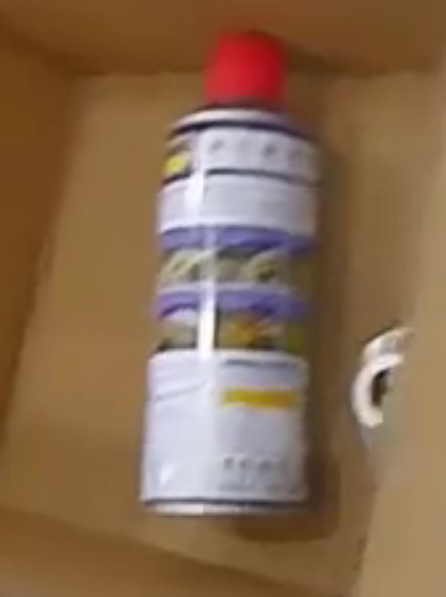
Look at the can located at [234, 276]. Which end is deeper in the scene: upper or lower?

upper

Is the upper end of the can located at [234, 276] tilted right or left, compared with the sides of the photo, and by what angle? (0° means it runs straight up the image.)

right by 2 degrees

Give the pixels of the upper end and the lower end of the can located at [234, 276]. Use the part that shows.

[242, 34] and [226, 519]

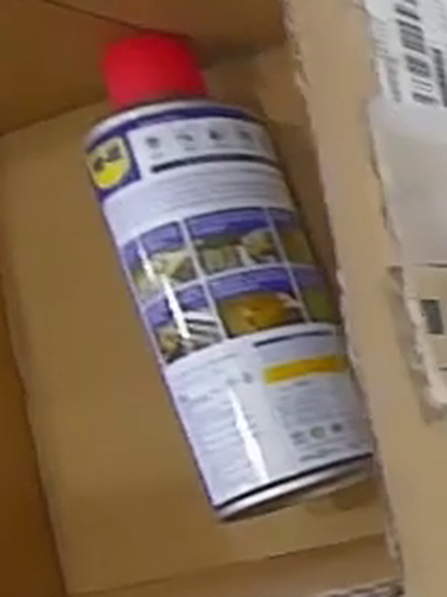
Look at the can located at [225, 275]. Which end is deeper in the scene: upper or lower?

upper

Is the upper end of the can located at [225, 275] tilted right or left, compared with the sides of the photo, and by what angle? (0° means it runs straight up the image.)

left by 21 degrees

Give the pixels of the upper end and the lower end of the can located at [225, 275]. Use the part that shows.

[137, 35] and [310, 495]

